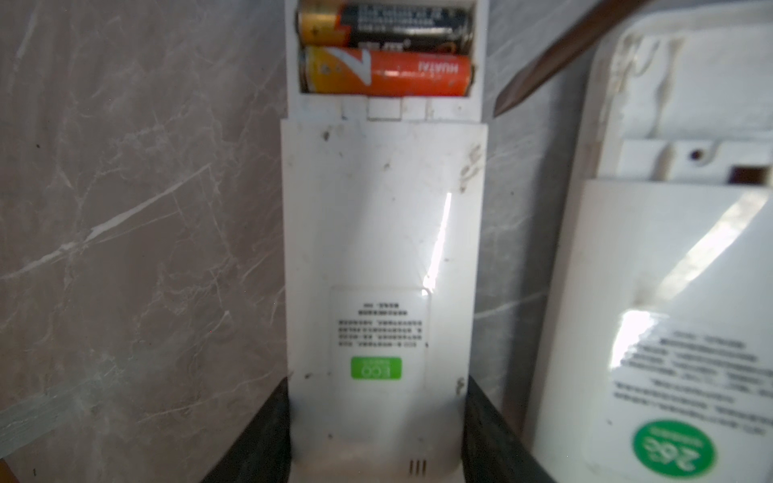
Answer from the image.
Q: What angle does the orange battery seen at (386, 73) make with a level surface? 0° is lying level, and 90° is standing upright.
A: 22°
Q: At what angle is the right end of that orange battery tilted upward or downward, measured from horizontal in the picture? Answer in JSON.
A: {"direction": "down", "degrees": 2}
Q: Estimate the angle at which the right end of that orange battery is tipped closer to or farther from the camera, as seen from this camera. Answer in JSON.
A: {"direction": "farther", "degrees": 1}
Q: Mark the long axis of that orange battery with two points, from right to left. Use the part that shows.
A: (472, 77) and (300, 70)
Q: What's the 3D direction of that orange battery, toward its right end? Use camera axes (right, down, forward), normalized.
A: [1.00, 0.04, 0.04]
